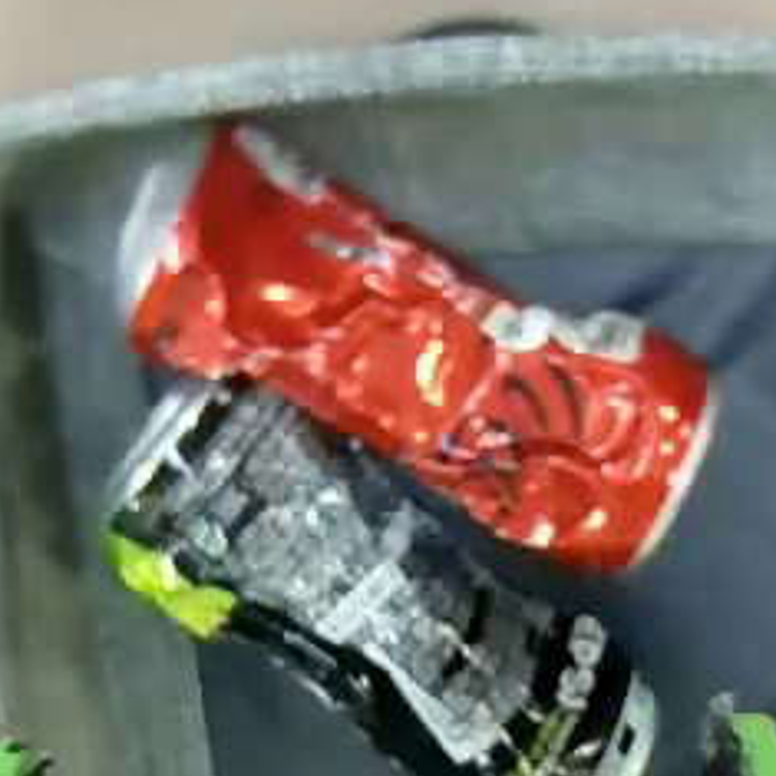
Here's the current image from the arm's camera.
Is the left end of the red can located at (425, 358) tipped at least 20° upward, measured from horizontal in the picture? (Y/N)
Y
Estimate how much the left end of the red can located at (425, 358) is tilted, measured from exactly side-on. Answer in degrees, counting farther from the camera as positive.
-1
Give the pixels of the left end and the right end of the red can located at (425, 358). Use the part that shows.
(167, 221) and (680, 501)
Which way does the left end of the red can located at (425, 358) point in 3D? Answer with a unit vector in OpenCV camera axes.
x=-0.88, y=-0.48, z=0.00
